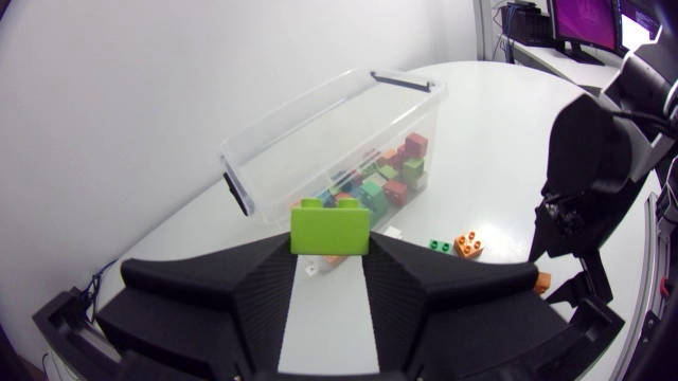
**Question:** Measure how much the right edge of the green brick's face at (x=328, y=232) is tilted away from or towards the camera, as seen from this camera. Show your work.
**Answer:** Normal (right, down, forward): (0.05, -0.12, -0.99)
Result: 0°.

